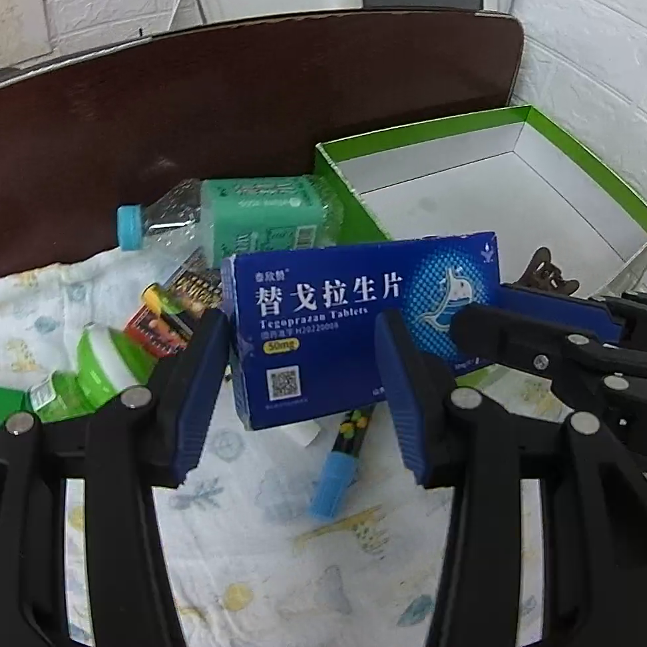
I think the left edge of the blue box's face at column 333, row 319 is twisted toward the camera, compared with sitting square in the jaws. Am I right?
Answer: yes
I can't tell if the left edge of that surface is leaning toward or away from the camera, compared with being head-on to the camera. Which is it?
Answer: toward
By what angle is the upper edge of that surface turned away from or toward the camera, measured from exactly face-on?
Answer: 6° toward
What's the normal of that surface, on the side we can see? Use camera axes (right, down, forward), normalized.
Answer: [0.39, 0.10, -0.91]
